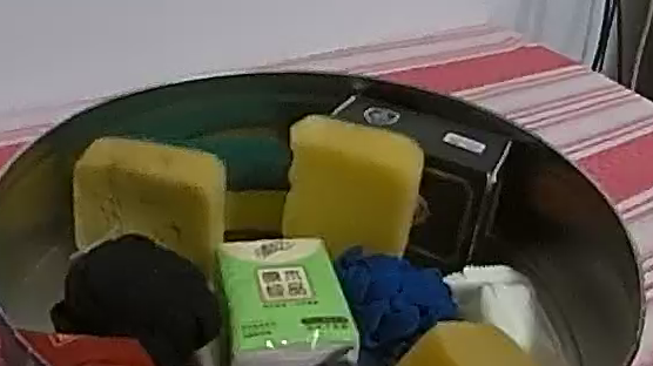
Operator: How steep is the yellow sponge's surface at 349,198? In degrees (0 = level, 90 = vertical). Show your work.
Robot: Normal (right, down, forward): (-0.28, 0.32, -0.91)
Up: (0.10, -0.86, -0.51)
Result: 81°
